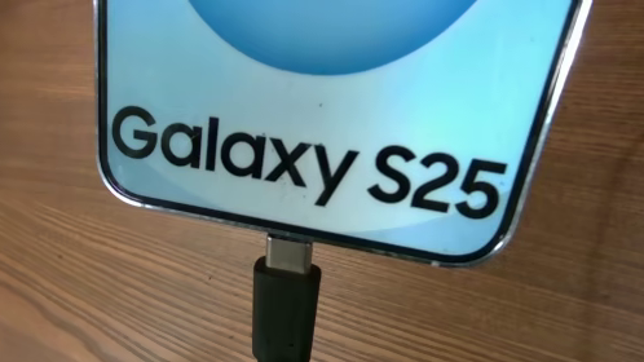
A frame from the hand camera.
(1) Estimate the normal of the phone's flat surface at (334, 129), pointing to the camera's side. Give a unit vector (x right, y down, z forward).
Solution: [-0.13, 0.13, -0.98]
